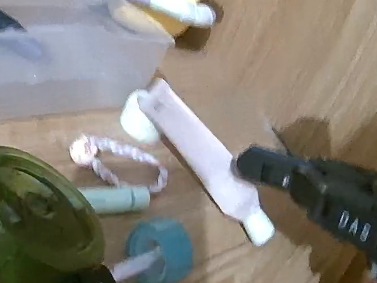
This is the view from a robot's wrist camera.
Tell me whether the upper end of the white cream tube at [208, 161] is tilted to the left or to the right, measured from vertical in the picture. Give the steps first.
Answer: Ends: upper [142, 84]; lower [265, 242]
Result: To the left
